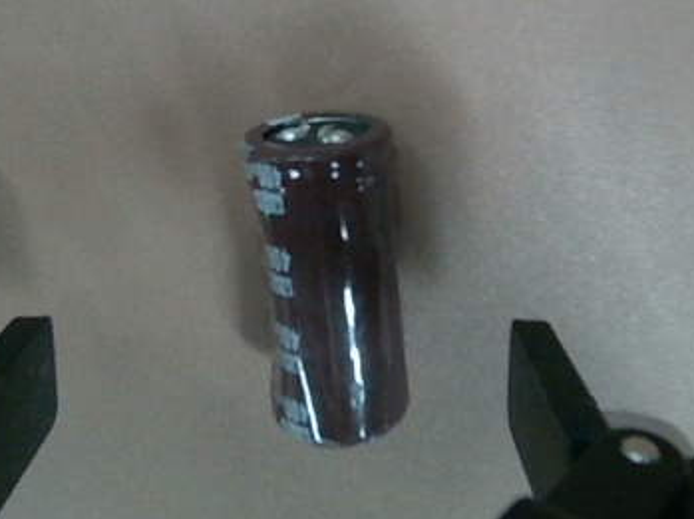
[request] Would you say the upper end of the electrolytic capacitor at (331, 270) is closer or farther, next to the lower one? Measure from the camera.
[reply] Closer.
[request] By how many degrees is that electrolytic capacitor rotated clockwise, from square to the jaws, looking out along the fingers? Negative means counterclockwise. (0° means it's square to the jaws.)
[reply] -5
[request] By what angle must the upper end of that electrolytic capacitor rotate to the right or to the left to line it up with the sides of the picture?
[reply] Turn it 6° to the right.
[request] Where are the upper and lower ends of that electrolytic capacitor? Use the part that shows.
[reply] (313, 111) and (350, 445)
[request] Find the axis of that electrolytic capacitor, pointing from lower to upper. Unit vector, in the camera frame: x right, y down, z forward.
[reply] (-0.09, -0.91, -0.40)
